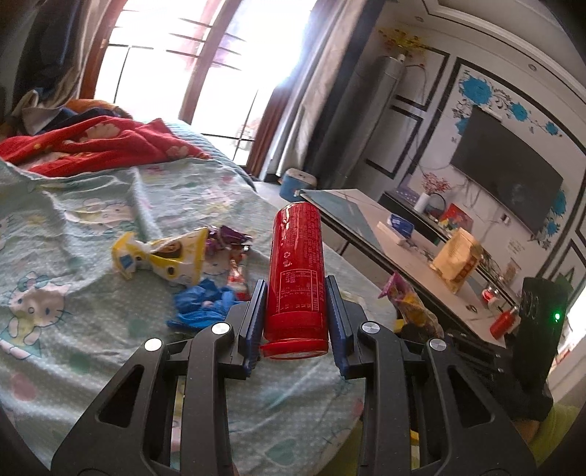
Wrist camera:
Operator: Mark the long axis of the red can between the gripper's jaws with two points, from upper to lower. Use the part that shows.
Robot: (296,200) and (297,360)
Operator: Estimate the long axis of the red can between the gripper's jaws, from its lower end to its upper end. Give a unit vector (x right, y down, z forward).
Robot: [0.00, -0.75, 0.66]
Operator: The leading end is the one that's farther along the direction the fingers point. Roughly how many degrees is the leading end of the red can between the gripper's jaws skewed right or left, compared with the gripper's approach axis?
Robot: 0 degrees
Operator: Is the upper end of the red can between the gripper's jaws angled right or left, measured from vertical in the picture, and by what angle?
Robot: 1 degree left
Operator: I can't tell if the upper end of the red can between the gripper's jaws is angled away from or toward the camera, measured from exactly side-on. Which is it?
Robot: Away
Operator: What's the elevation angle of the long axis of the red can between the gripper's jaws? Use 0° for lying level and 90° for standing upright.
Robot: 14 degrees
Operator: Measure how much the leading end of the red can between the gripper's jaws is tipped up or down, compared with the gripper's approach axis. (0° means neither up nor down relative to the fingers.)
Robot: 32 degrees up
